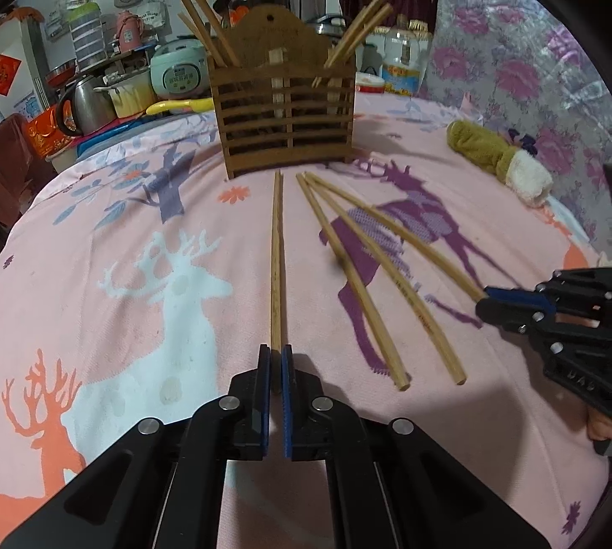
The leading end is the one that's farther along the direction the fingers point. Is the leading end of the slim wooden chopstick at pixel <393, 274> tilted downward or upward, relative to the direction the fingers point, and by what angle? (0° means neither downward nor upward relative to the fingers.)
36 degrees up
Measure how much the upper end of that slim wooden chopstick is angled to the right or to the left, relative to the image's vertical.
38 degrees left
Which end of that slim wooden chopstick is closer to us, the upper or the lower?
lower
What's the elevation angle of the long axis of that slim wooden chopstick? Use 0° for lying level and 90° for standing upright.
0 degrees
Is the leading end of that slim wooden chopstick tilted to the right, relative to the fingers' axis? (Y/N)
N
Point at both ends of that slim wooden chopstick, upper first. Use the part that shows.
<307, 176> and <465, 381>
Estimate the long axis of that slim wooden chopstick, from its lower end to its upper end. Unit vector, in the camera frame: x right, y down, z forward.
x=-0.42, y=-0.71, z=0.57
